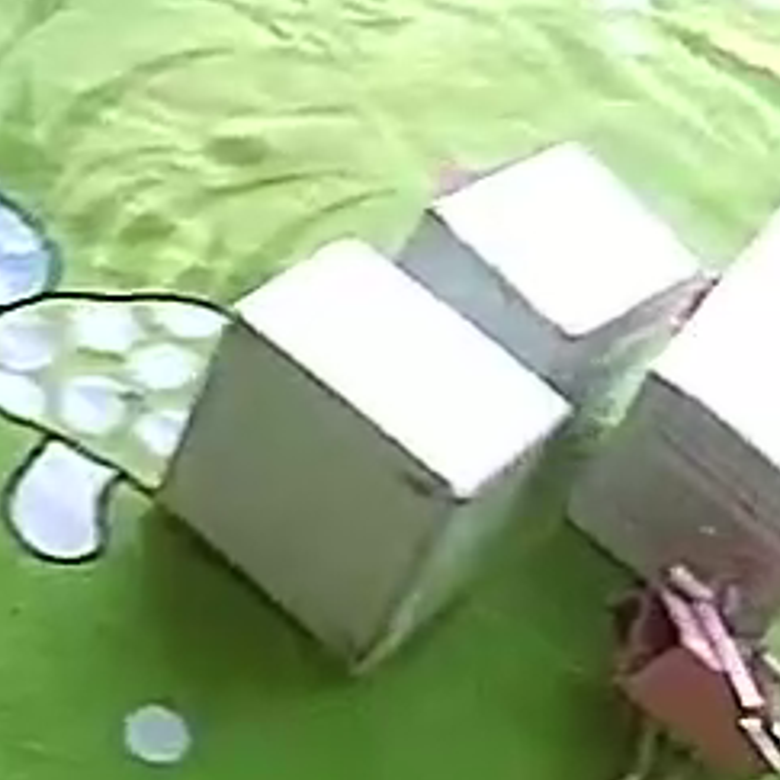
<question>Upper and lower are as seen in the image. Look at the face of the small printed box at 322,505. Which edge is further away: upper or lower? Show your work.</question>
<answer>Normal (right, down, forward): [-0.52, 0.34, -0.78]
Result: the lower edge</answer>
